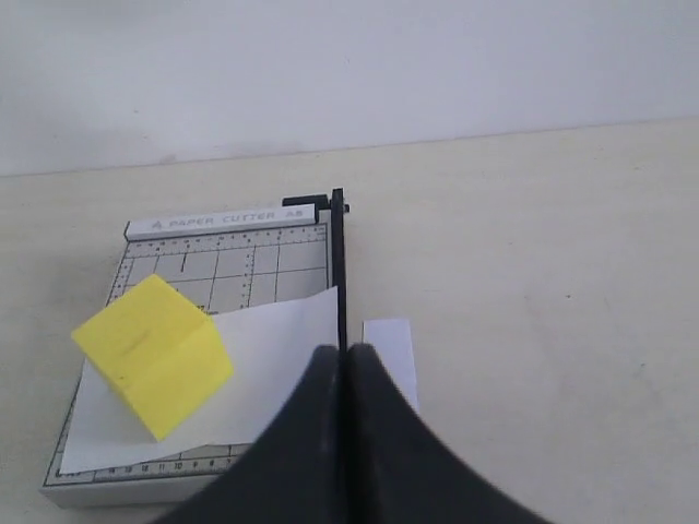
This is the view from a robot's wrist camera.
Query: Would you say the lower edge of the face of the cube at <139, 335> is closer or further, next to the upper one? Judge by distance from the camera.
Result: Closer
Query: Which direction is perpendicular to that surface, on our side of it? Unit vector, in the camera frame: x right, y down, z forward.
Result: [-0.07, -0.66, -0.75]
